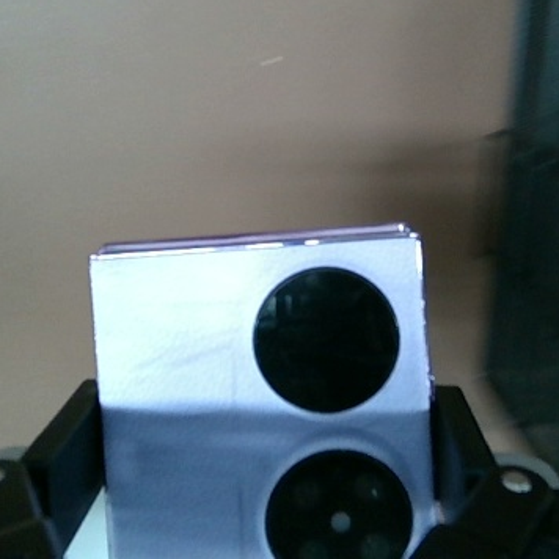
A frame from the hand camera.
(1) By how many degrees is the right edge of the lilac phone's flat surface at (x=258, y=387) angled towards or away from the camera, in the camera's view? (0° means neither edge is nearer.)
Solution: 6 degrees towards.
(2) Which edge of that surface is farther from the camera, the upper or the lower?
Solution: Lower.
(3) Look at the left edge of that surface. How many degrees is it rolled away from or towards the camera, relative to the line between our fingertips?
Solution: 1 degree away.
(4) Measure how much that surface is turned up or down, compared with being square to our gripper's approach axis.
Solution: 7 degrees up.
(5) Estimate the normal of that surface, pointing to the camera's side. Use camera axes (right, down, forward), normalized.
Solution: x=-0.07, y=0.14, z=-0.99
